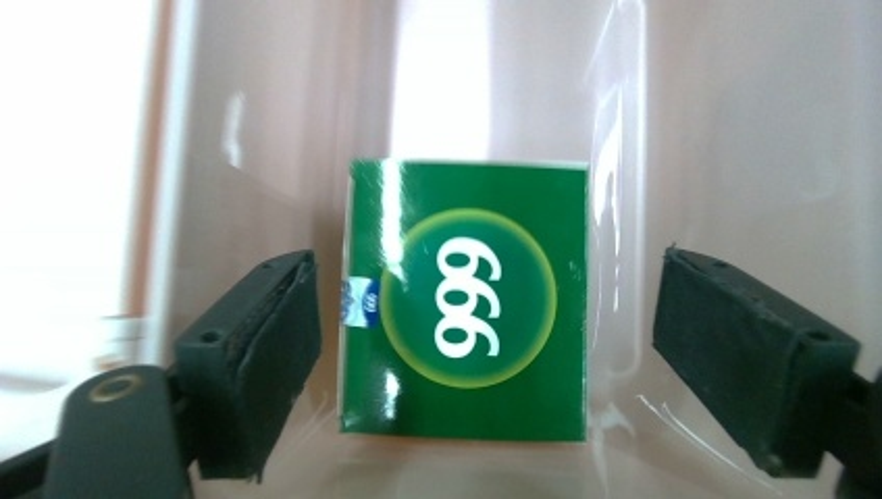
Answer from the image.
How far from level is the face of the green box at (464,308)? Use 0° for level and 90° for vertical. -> 2 degrees
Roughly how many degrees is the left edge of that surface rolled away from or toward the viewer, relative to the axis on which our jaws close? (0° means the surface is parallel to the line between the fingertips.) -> 1 degree away
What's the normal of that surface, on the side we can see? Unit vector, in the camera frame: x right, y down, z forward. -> (-0.02, -0.07, -1.00)
